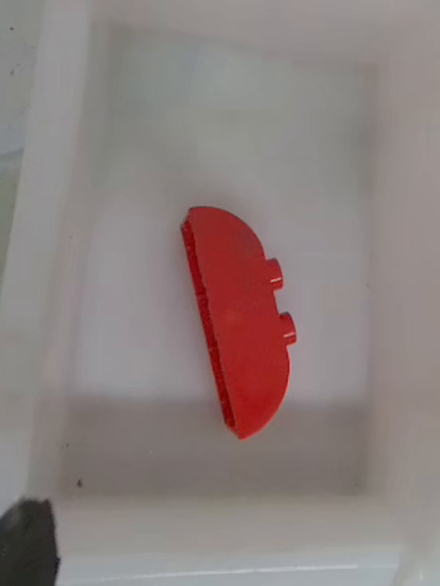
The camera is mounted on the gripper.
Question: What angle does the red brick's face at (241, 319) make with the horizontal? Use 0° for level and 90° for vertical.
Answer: 0°

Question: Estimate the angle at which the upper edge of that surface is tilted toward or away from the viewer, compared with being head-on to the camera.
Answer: Away by 1°

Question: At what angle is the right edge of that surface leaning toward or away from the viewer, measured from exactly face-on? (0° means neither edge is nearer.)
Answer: Away by 9°

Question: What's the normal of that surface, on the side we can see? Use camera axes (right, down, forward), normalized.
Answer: x=0.12, y=-0.05, z=-0.99

